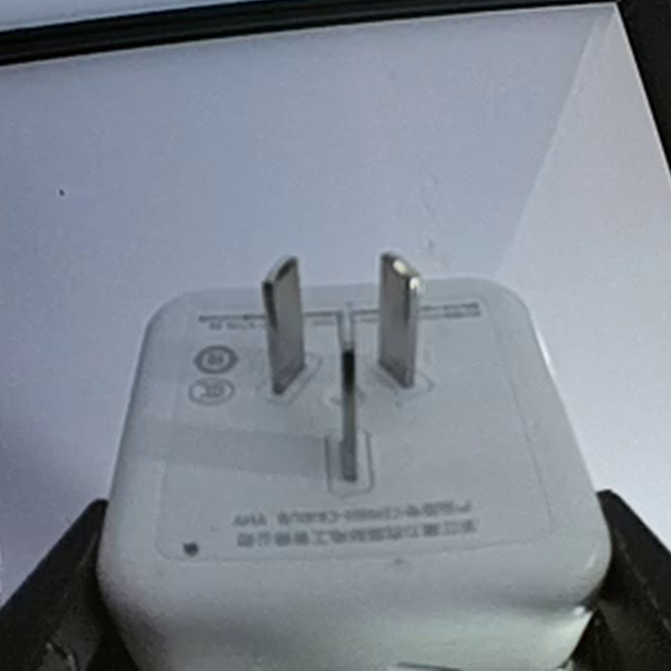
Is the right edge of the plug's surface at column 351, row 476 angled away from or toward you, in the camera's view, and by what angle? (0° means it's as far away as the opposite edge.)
1° away from me.
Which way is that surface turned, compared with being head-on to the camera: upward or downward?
Upward.
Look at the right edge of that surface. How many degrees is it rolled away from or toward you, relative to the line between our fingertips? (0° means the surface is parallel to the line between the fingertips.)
1° away from me.
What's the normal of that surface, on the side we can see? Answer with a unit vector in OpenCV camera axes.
[0.00, -0.72, -0.69]
